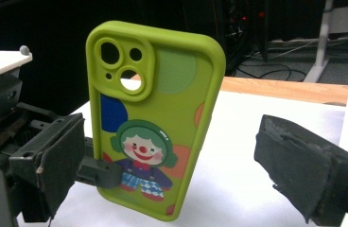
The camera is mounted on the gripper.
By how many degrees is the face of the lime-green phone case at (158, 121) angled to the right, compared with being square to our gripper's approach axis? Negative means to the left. -18
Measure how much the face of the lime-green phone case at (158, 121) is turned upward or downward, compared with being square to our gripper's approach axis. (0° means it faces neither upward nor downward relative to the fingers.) 13° downward.
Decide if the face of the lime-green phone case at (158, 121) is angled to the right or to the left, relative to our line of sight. To the left.
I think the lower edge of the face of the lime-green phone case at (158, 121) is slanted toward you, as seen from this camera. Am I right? No.
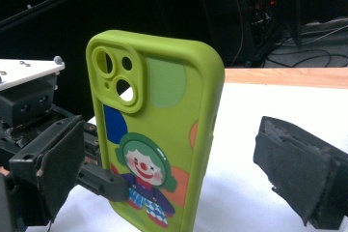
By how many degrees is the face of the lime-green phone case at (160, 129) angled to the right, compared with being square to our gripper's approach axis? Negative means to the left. -37
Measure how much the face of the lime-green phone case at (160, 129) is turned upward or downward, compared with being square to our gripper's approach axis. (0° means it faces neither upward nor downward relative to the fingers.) 13° downward.
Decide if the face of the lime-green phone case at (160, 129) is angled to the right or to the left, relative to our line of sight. To the left.
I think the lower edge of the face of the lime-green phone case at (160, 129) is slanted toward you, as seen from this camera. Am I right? No.
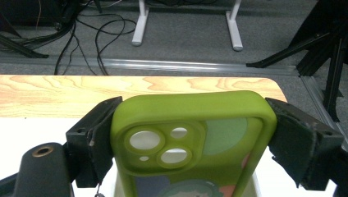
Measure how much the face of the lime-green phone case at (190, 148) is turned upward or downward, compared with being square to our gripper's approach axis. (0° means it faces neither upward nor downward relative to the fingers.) 13° downward.
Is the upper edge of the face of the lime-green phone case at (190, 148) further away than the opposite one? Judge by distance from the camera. No.
